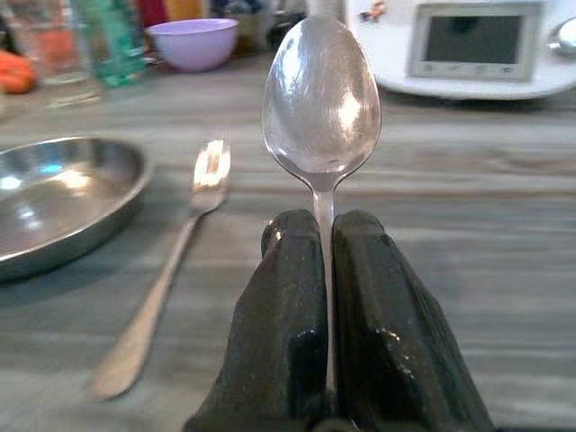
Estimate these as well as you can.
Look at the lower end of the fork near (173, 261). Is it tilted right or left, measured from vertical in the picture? left
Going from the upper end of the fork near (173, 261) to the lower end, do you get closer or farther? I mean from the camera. closer
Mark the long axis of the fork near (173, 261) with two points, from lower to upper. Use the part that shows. (106, 401) and (229, 144)
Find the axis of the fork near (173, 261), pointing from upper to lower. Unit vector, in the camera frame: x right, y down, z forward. x=-0.08, y=0.60, z=-0.80
